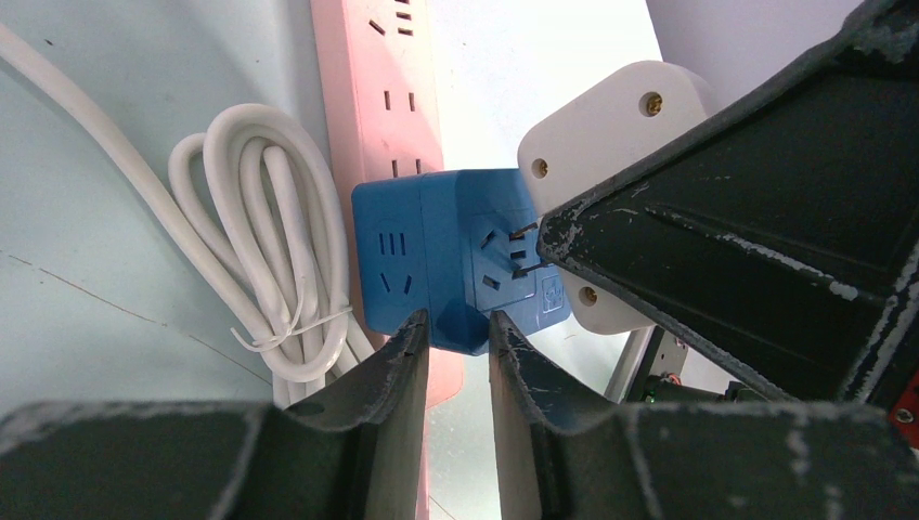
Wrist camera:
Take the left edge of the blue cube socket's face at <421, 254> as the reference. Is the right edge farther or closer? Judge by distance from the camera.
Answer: Closer
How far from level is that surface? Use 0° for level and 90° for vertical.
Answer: 88°
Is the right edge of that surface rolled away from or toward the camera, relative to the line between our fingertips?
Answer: Toward
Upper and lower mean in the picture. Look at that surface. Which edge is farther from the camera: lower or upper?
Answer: Lower
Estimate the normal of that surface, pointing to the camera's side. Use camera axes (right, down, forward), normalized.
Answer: [-0.68, 0.14, -0.72]
